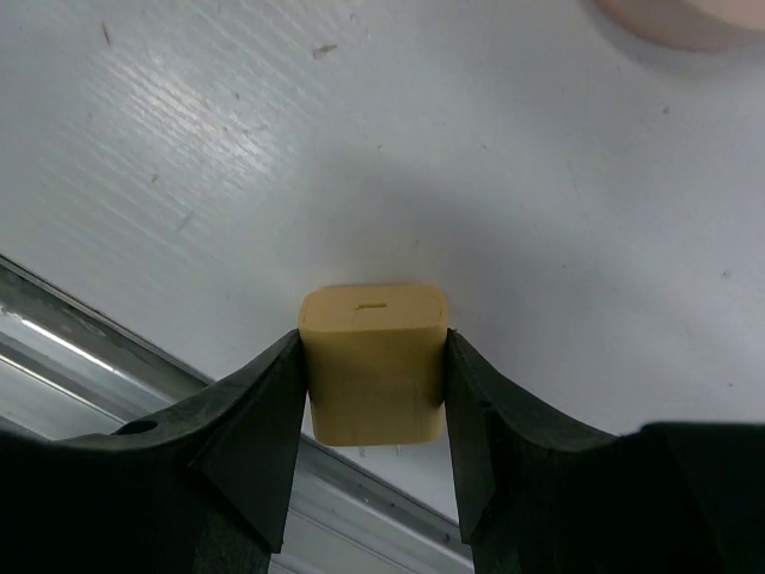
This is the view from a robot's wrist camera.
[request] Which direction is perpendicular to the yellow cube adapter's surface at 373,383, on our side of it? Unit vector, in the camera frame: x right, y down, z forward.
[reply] (-0.02, 0.38, -0.92)
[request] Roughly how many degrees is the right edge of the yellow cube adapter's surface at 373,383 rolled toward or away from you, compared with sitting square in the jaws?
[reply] Away from me by 1 degree.
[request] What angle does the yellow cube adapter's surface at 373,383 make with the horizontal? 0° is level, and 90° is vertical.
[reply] 3 degrees.
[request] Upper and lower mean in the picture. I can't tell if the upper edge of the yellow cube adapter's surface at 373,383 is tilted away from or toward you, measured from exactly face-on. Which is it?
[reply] Toward me.
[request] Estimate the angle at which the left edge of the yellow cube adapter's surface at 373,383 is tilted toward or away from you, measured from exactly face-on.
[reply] Away from me by 3 degrees.
